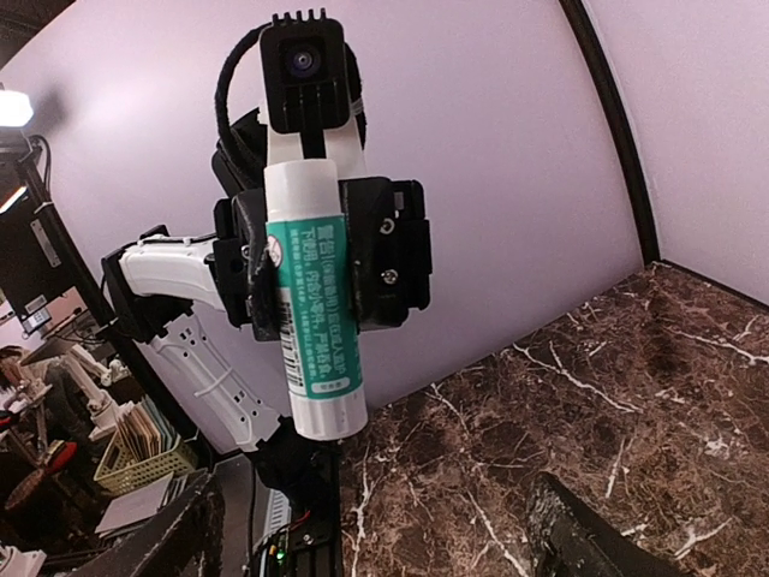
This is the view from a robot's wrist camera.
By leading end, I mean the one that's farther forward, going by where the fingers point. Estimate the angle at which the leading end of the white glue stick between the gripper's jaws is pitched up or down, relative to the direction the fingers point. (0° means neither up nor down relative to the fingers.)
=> up by 73 deg
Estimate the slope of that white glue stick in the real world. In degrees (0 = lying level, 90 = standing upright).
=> 67 deg
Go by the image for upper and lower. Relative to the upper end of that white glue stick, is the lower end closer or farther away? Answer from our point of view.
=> farther away
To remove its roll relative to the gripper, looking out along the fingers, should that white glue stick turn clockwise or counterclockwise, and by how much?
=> turn it clockwise by 6 deg
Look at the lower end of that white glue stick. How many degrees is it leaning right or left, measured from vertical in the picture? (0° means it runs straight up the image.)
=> right by 8 deg
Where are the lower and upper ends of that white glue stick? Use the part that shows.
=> 335,439 and 296,160
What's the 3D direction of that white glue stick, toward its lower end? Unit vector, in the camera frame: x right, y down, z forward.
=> x=0.11, y=0.98, z=0.14
